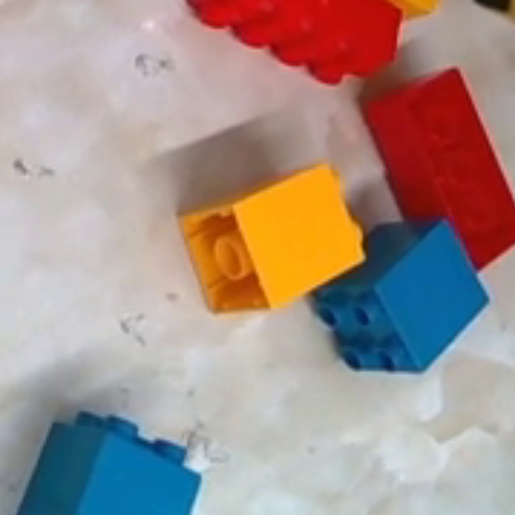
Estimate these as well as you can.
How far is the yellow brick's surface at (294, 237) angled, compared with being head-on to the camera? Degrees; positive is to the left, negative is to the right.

-36

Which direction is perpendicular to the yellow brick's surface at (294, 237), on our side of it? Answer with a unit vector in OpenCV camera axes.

x=0.56, y=-0.07, z=-0.82

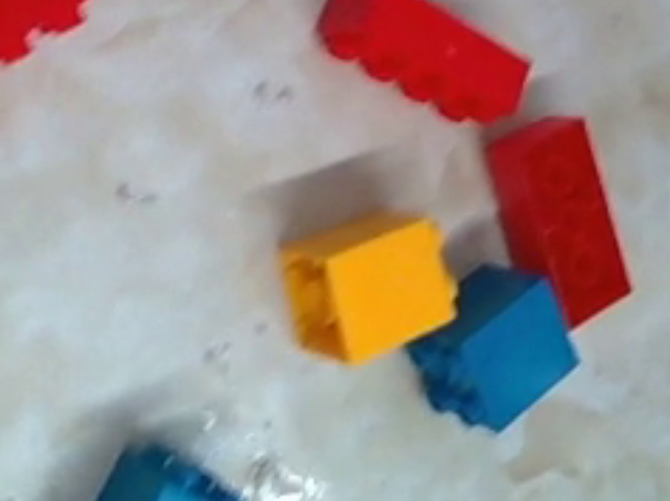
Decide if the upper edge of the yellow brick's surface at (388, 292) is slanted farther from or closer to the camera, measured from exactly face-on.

Closer

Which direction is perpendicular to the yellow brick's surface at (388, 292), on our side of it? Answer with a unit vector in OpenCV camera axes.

x=0.48, y=0.11, z=-0.87

